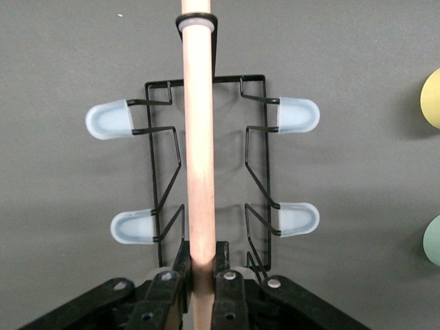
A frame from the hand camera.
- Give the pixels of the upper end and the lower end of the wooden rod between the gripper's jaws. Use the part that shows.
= (196, 24) and (204, 329)
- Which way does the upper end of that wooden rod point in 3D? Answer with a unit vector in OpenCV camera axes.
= [-0.02, -0.99, -0.12]
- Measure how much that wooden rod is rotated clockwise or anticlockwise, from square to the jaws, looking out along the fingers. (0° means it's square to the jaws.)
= 0 degrees
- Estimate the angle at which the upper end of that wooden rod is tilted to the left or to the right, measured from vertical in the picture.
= left by 1 degree
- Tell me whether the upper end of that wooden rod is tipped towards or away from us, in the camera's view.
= towards
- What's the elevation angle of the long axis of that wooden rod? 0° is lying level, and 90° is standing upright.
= 1 degree
